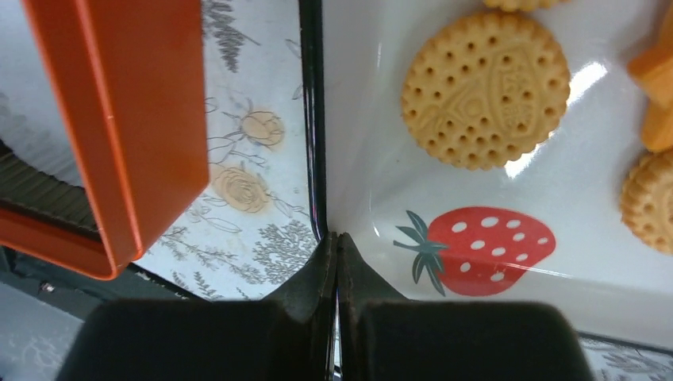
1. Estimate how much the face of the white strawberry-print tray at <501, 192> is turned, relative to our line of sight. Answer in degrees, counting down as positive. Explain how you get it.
Normal (right, down, forward): x=-0.23, y=0.58, z=-0.78
Result: 36
